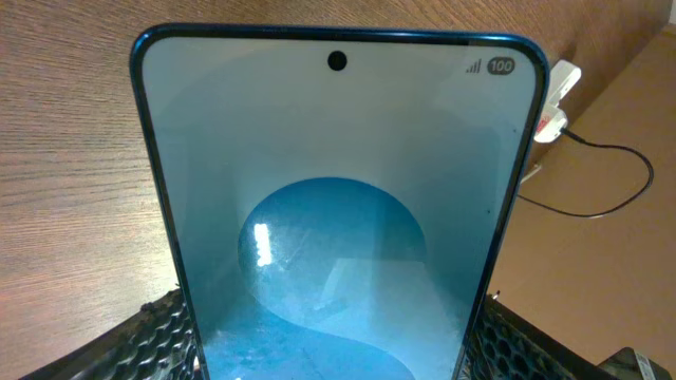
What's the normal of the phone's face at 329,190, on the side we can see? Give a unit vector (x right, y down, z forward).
(0.00, 0.50, -0.87)

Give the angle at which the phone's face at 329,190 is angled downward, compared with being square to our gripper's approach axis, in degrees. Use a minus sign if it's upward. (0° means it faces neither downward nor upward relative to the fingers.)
4

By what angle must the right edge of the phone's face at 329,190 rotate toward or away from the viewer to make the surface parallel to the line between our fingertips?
0 degrees

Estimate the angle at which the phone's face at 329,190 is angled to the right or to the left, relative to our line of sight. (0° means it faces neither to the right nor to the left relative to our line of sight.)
To the left by 2 degrees

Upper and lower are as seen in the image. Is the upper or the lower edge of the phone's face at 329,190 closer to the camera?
The upper edge

